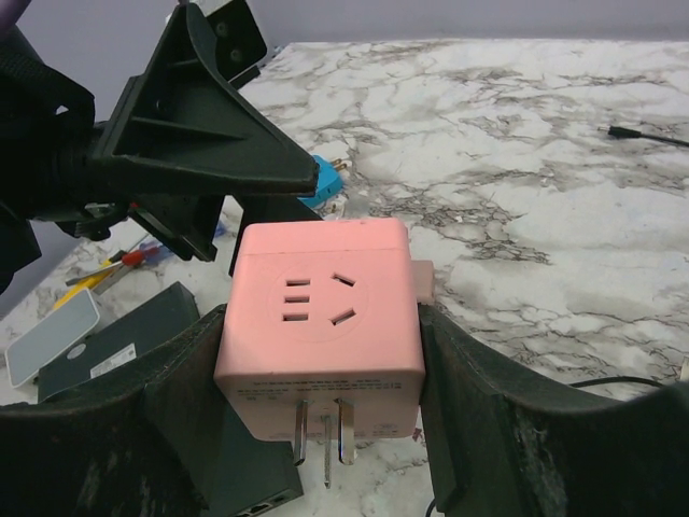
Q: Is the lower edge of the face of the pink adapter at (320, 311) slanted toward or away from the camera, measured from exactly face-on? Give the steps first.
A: Normal (right, down, forward): (-0.06, -0.65, -0.76)
Result: Toward.
